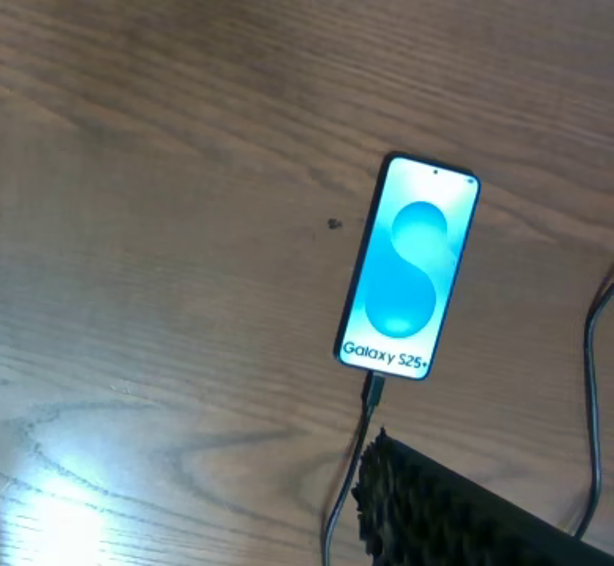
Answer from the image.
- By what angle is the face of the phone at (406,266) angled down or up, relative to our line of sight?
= 3 degrees down
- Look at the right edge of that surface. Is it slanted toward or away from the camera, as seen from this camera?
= away
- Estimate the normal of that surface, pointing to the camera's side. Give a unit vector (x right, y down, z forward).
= (0.39, 0.08, -0.92)
